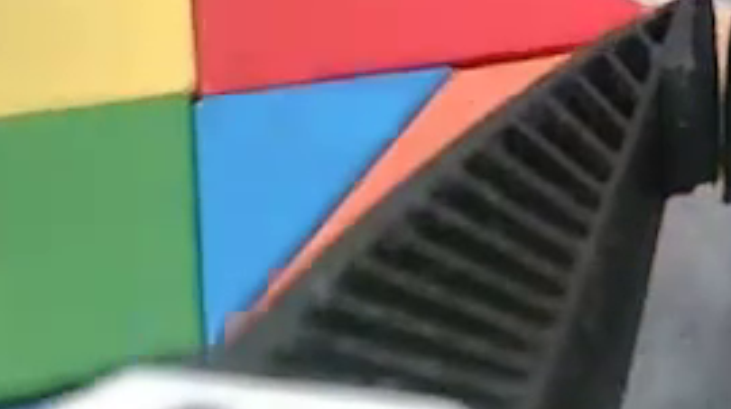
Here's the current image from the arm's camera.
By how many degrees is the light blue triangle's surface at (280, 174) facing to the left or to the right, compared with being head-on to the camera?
to the right by 3°
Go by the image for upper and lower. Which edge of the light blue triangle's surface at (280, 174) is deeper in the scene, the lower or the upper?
the upper edge
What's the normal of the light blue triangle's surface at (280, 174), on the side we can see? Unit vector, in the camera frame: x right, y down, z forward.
x=0.10, y=-0.36, z=-0.93
